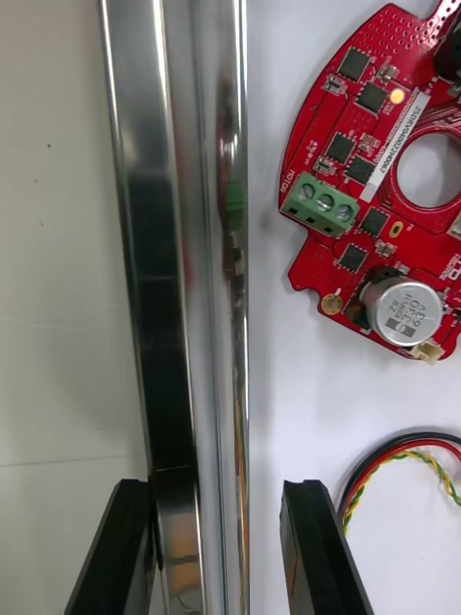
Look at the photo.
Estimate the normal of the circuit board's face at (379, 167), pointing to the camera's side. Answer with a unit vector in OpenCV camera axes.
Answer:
[-0.06, 0.23, -0.97]
